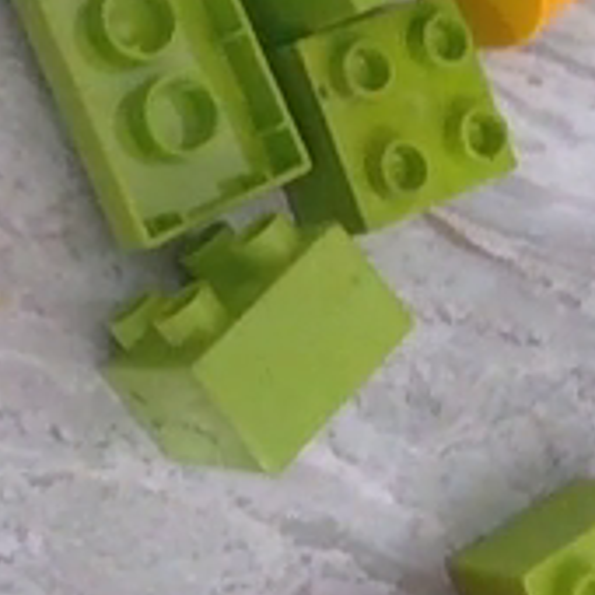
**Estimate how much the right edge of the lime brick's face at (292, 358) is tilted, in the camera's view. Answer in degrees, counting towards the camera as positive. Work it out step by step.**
Normal (right, down, forward): [0.50, -0.05, -0.87]
Result: -30

